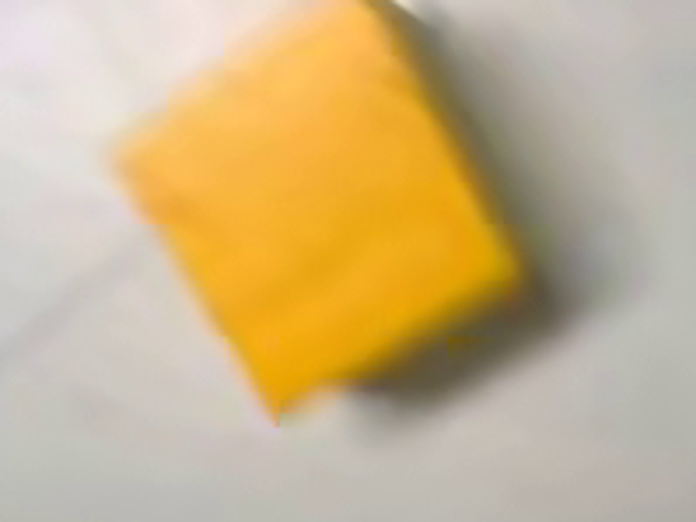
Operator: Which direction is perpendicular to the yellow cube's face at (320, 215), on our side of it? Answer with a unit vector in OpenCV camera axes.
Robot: (-0.17, 0.01, -0.98)
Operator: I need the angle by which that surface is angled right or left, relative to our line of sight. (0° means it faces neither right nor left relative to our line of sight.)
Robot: Left by 11 degrees.
